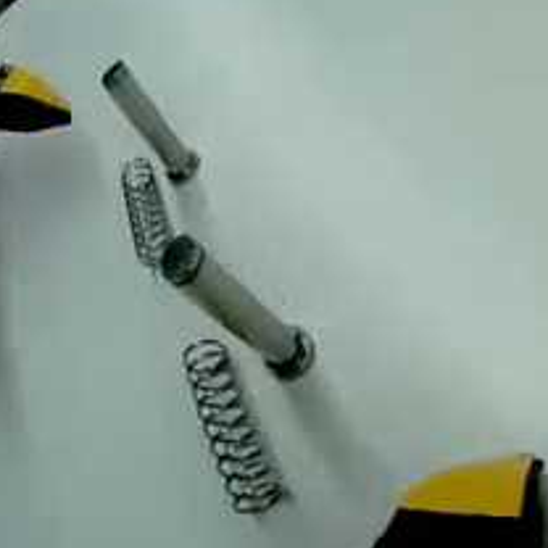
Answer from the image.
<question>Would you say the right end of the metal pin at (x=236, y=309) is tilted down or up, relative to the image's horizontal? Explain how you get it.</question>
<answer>Ends: right (x=309, y=365); left (x=167, y=248)
Result: Down.</answer>
